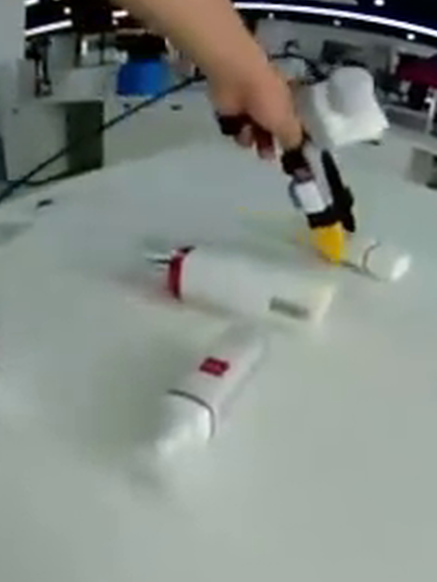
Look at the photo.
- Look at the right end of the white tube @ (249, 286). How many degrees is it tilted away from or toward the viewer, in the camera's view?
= Toward by 17 deg
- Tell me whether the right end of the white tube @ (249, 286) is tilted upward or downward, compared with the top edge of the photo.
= Down
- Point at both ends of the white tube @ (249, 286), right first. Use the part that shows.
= (330, 308) and (167, 268)
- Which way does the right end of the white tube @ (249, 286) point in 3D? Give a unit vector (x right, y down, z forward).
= (0.91, 0.23, -0.34)
